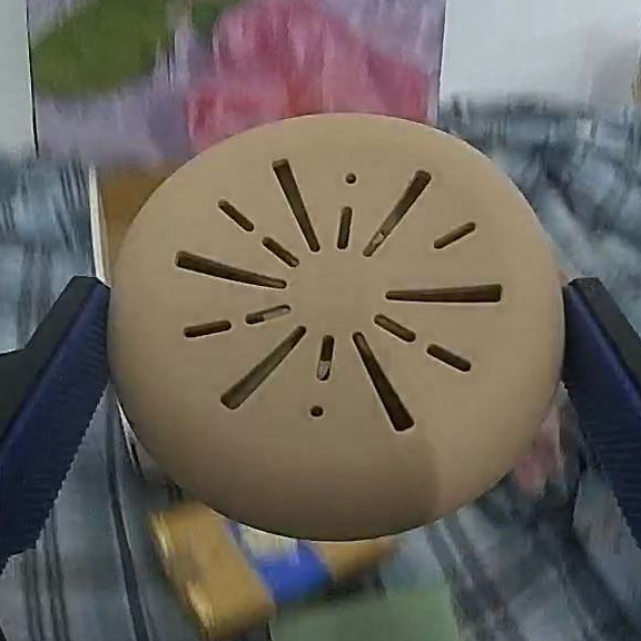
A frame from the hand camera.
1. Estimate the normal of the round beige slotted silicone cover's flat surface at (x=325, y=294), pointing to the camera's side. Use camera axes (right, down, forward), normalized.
(-0.04, -0.37, -0.93)
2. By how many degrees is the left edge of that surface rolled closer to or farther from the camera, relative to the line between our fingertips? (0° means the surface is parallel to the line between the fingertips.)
2 degrees farther
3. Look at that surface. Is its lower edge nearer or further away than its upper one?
nearer
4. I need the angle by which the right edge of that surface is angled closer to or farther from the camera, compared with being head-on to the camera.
2 degrees closer
